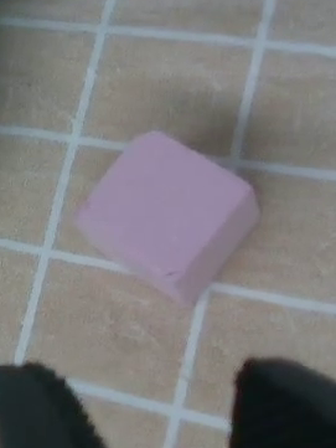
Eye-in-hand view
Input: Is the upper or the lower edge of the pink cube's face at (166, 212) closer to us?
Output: Lower.
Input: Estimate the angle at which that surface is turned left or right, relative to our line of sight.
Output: 8° left.
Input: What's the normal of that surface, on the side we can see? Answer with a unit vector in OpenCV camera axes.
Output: (-0.13, -0.26, -0.96)
